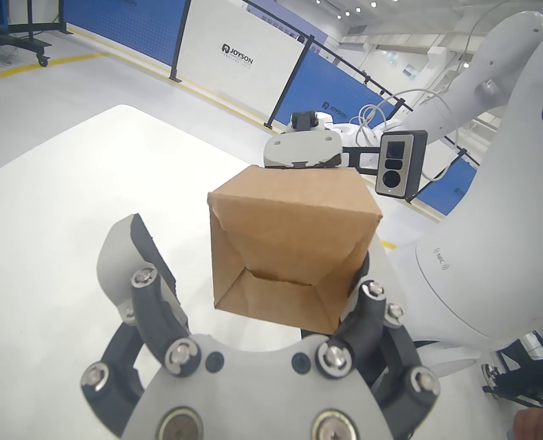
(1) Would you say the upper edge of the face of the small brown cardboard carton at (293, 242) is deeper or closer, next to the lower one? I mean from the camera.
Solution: Closer.
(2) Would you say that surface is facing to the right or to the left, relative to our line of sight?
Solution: Left.
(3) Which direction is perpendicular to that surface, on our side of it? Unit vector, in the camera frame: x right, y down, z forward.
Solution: x=-0.28, y=0.50, z=-0.82
